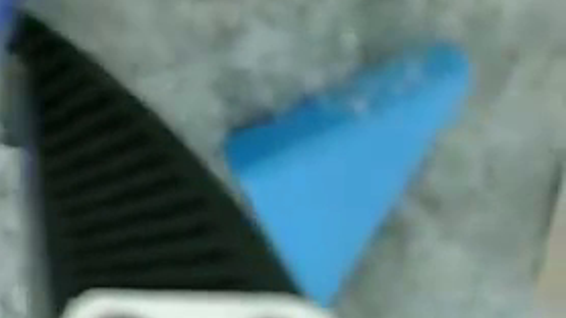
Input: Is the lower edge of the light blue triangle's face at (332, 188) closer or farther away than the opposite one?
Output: farther away
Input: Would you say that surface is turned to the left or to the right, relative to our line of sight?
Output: right
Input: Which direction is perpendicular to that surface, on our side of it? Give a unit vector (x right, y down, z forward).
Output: [0.37, 0.58, -0.72]
